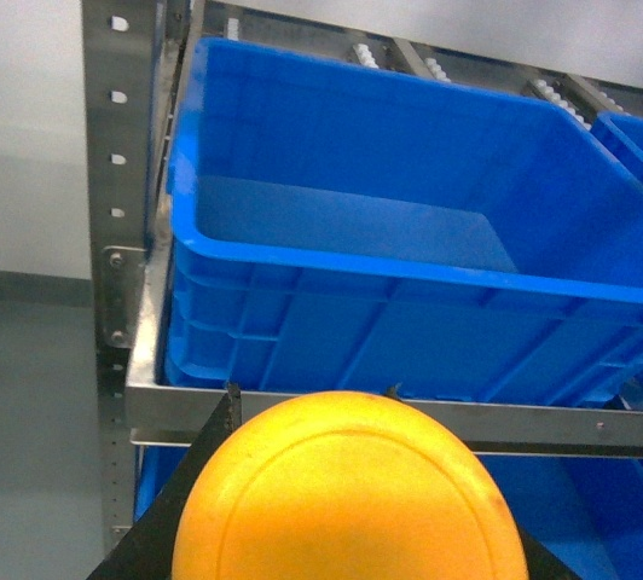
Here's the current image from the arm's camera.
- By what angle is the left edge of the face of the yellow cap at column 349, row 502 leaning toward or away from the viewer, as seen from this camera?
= Toward by 11°.
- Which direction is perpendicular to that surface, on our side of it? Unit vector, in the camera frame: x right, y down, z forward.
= x=0.13, y=-0.46, z=-0.88
